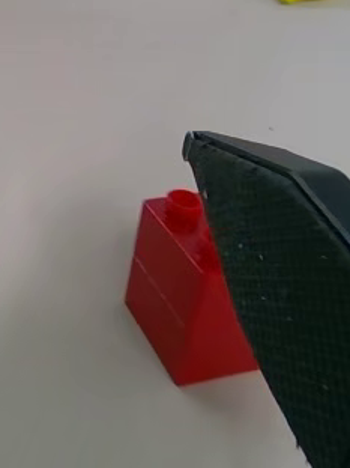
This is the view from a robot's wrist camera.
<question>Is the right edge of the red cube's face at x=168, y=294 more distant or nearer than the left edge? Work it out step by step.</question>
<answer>Normal (right, down, forward): x=-0.85, y=0.11, z=-0.51
Result: nearer</answer>
